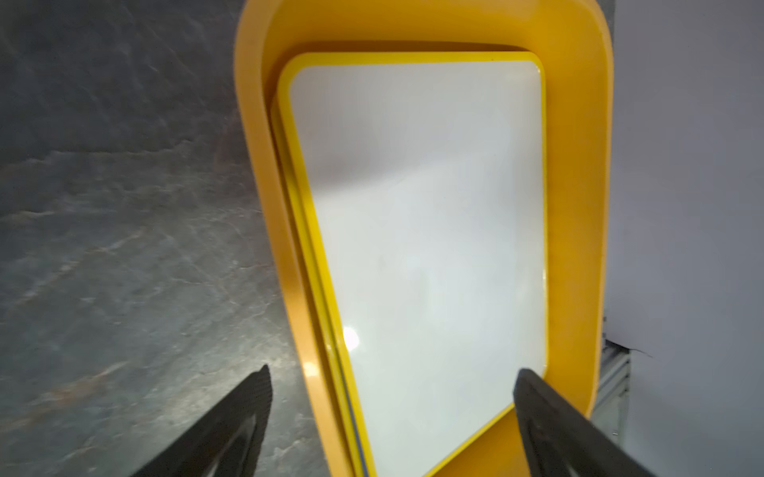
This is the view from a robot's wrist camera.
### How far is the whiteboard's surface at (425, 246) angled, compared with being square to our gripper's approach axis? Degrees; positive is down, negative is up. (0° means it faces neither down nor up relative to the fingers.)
-15

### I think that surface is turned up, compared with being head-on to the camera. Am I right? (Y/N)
N

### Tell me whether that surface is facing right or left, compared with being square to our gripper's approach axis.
right

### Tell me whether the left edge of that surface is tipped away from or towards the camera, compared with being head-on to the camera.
towards

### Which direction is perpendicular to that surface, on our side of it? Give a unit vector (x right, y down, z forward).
[0.44, 0.19, -0.88]

